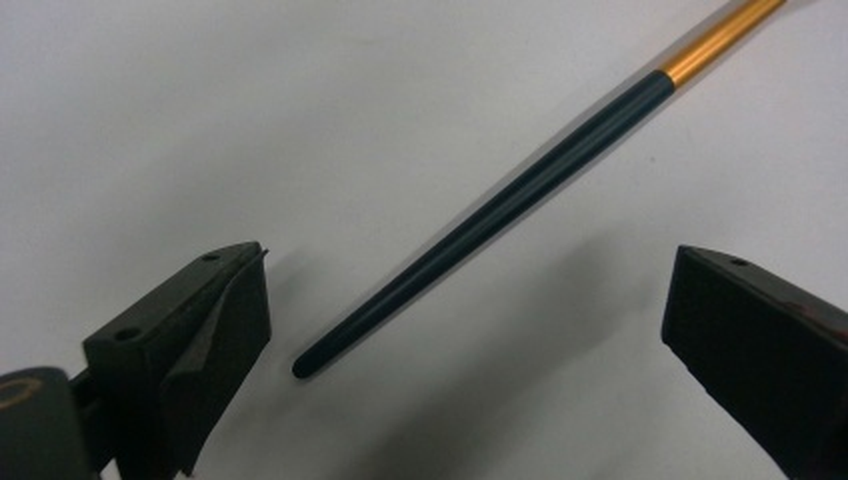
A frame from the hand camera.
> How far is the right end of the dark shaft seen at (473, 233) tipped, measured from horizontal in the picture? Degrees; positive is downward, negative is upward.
-39
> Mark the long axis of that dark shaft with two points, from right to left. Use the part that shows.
(669, 77) and (295, 375)
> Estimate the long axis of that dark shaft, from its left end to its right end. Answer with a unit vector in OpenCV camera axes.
x=0.78, y=-0.62, z=0.02
